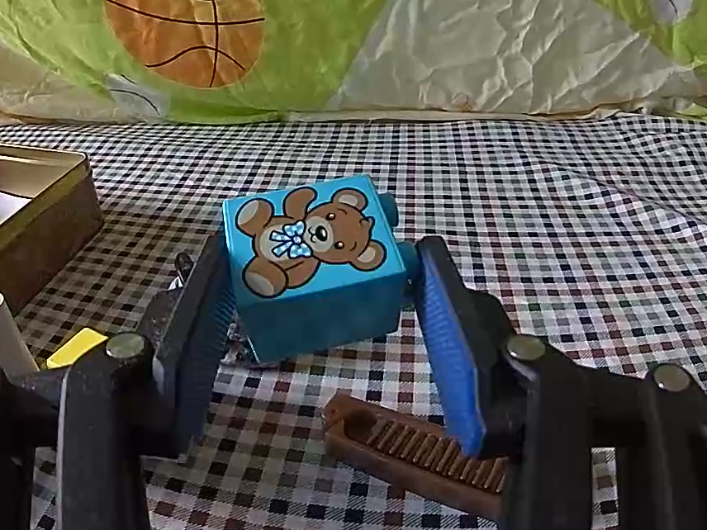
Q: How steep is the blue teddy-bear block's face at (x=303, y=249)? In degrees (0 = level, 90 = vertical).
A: 19°
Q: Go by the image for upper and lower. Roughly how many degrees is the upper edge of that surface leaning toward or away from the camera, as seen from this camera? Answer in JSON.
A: {"direction": "away", "degrees": 36}
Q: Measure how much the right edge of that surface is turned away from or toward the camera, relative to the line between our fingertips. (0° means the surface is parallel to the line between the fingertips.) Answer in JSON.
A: {"direction": "toward", "degrees": 4}
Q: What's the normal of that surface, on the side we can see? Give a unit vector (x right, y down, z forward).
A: [-0.01, -0.56, -0.83]
